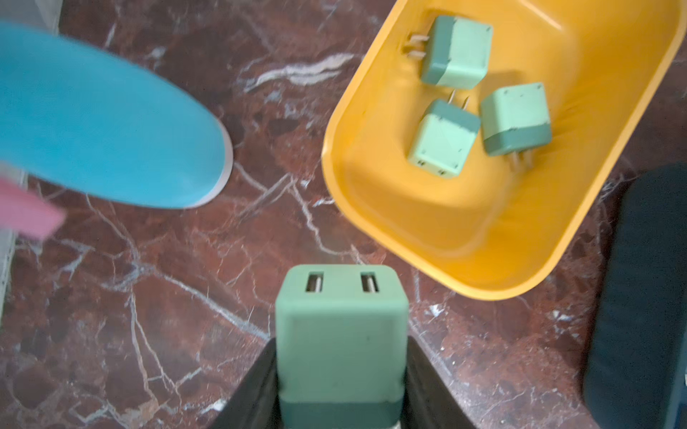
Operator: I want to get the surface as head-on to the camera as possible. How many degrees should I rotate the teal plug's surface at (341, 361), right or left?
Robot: Turn it 1° left
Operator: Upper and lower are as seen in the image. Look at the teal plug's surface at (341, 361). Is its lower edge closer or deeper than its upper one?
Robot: Deeper
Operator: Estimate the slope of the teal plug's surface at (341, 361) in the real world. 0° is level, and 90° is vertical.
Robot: 9°
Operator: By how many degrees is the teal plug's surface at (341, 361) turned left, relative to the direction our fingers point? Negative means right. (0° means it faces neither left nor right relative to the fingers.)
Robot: -1
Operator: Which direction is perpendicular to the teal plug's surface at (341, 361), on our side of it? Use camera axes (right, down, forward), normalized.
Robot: [0.02, 0.16, -0.99]
